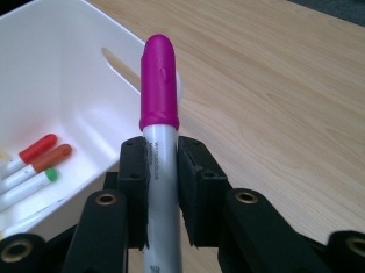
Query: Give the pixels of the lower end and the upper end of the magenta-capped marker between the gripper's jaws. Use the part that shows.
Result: column 159, row 130 and column 159, row 35
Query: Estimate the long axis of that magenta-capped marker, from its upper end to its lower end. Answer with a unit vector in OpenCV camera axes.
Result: x=0.03, y=0.95, z=-0.30
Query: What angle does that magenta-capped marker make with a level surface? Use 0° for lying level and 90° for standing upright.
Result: 14°
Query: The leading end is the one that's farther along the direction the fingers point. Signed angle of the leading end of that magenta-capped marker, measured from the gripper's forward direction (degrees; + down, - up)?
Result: -55
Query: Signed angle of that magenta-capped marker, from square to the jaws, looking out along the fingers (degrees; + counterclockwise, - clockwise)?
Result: -1
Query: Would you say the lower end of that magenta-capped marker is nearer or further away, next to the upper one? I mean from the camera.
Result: nearer
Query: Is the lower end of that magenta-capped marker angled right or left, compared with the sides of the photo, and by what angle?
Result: 0°
